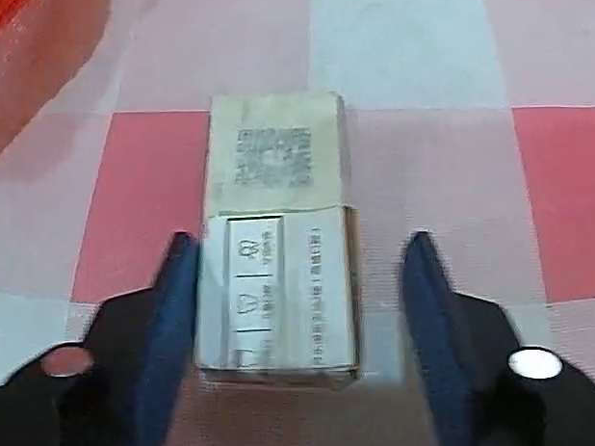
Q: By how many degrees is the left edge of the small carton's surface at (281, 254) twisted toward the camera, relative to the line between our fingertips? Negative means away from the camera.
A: -4
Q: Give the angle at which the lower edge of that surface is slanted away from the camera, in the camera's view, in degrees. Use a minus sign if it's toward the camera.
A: -23
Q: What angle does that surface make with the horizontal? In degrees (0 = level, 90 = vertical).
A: 2°.
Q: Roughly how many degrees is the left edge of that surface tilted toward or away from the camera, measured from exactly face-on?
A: Away from the camera by 6°.
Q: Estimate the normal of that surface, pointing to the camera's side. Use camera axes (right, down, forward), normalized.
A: x=-0.07, y=-0.45, z=-0.89
